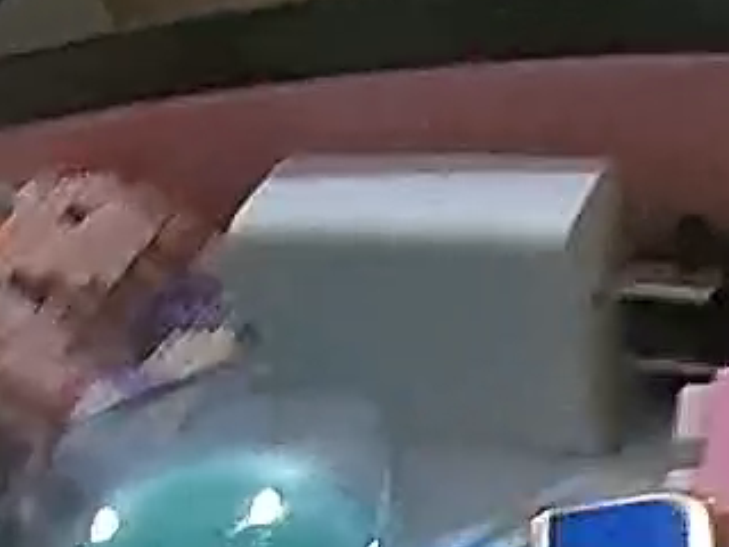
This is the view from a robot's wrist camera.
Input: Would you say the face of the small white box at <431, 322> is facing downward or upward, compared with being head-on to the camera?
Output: Down.
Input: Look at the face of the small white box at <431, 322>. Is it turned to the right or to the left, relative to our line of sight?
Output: Left.
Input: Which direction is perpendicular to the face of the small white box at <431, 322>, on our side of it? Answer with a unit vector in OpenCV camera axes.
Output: x=-0.40, y=0.50, z=-0.77
